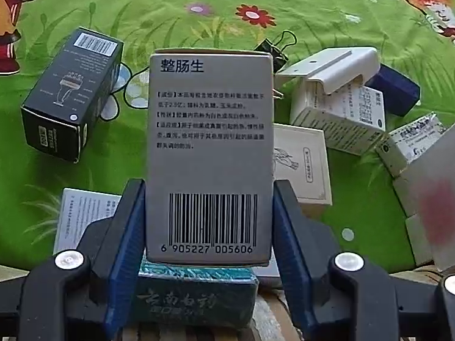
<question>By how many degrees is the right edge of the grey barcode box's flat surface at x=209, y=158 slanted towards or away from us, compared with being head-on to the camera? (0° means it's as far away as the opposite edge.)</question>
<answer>5 degrees away from us</answer>
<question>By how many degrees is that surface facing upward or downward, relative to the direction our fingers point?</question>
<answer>27 degrees upward</answer>
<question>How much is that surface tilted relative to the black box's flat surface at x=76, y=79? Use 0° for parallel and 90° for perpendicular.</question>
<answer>34 degrees</answer>
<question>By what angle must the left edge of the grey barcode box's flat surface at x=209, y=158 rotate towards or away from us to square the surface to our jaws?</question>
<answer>turn it 3 degrees away from us</answer>
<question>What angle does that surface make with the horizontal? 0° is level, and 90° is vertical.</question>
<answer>29 degrees</answer>
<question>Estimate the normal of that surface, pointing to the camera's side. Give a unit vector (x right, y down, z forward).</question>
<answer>x=0.13, y=0.01, z=-0.99</answer>
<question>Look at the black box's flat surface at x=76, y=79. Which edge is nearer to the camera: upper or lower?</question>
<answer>the lower edge</answer>
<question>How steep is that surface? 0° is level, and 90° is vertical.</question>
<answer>6 degrees</answer>
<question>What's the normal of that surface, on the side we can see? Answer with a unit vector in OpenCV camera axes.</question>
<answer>x=0.31, y=-0.51, z=-0.80</answer>
